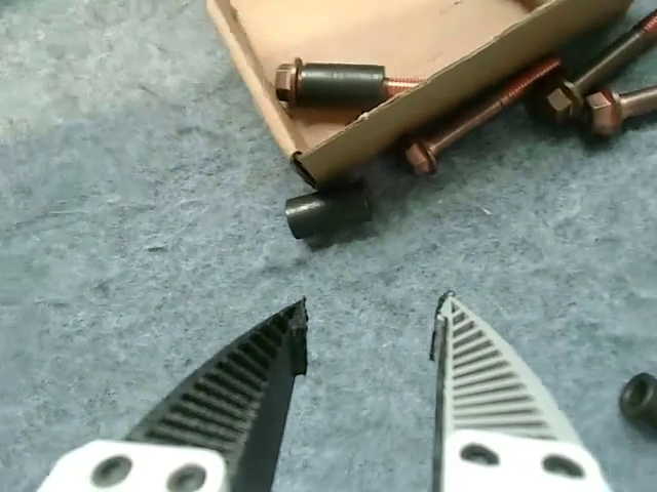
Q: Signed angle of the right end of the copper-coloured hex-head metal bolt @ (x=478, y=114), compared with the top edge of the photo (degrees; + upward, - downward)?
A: 35
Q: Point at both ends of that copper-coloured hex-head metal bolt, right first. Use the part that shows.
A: (x=558, y=58) and (x=409, y=164)
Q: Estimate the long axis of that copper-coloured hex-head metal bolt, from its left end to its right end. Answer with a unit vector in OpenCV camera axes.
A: x=0.81, y=-0.58, z=0.03
